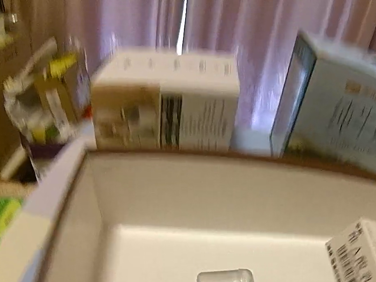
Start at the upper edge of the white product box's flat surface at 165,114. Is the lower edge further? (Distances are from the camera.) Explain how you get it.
Normal (right, down, forward): x=-0.05, y=0.54, z=-0.84
Result: yes
